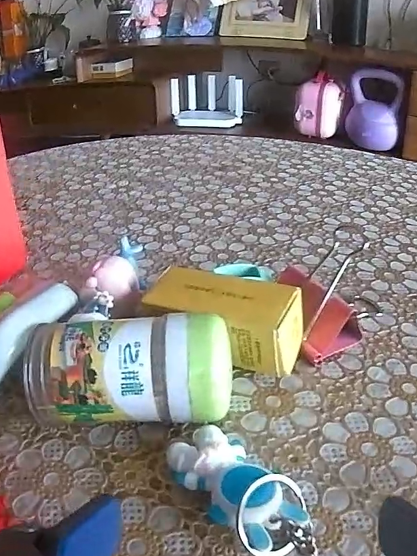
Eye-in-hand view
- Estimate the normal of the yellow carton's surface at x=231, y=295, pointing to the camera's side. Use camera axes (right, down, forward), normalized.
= x=-0.16, y=-0.78, z=-0.61
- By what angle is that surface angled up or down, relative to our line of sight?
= 50 degrees up
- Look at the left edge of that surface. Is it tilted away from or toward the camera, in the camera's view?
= away from the camera
